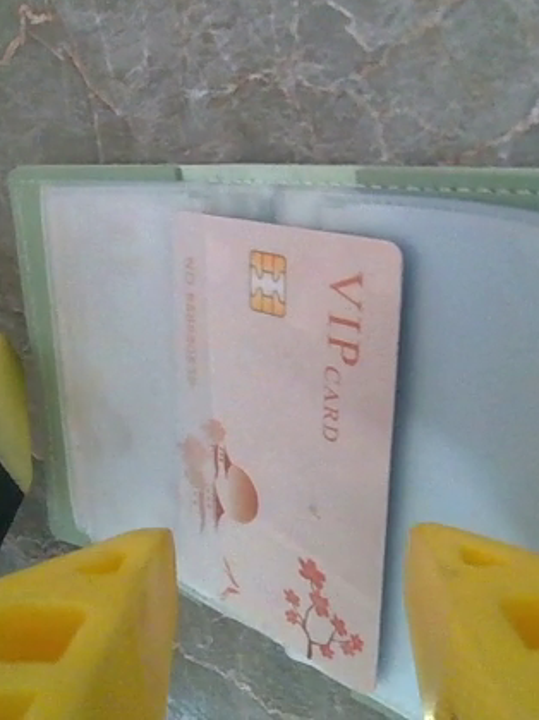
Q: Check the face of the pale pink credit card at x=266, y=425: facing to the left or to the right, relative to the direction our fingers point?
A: Left.
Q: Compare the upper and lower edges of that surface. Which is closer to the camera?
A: Upper.
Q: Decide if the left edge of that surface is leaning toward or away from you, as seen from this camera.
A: Away.
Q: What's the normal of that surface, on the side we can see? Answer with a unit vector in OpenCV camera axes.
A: [-0.69, 0.30, -0.66]
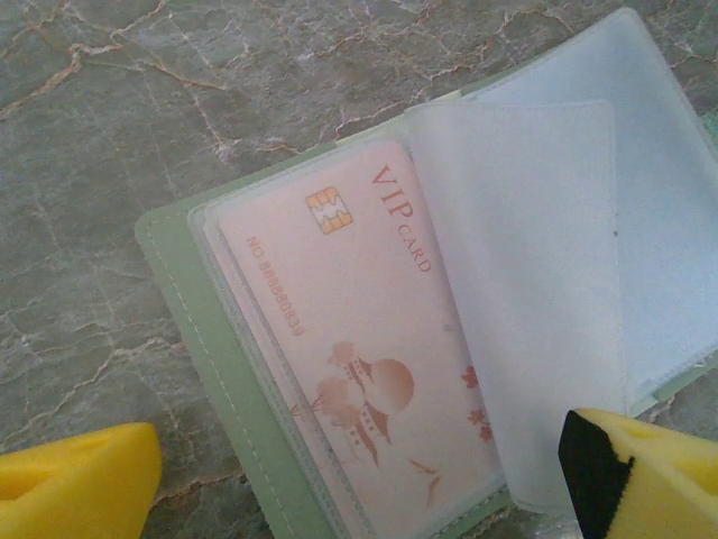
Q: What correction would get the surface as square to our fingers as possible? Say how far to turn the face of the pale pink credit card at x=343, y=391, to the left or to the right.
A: Turn it left by 4 degrees.
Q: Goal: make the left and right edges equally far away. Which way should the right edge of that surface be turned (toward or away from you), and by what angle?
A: 0 degrees.
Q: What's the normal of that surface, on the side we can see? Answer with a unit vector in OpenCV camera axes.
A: [0.04, -0.09, -0.99]
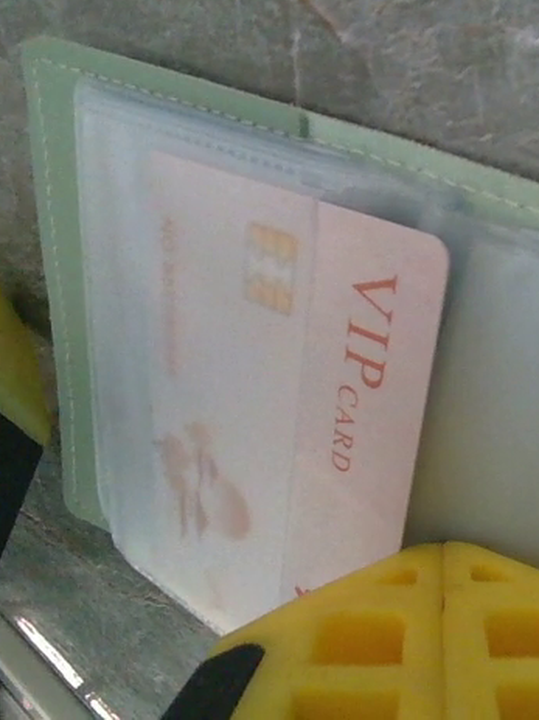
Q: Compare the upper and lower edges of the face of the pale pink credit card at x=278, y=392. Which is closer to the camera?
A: Upper.
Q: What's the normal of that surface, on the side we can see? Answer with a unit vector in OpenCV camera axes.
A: [-0.70, 0.26, -0.66]
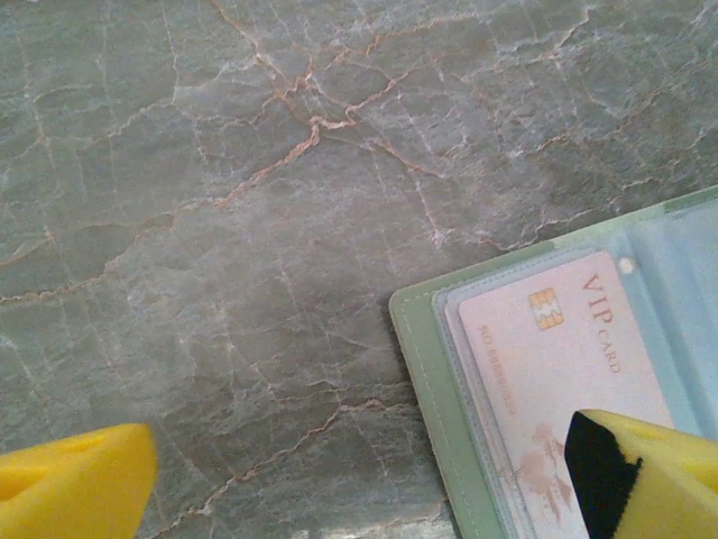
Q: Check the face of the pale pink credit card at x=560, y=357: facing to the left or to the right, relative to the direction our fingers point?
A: Right.
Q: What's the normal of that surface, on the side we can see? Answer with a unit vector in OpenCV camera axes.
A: [0.16, -0.07, -0.98]
